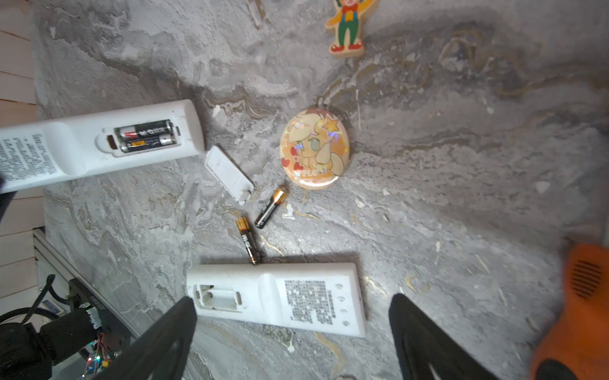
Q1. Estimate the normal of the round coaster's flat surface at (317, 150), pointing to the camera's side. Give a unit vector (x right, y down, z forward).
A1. x=-0.43, y=0.16, z=-0.89

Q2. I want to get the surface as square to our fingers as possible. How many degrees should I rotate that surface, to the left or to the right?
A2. Turn it 31 deg right.

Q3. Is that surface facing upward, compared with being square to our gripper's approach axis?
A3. Yes.

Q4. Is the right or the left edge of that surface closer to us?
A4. Right.

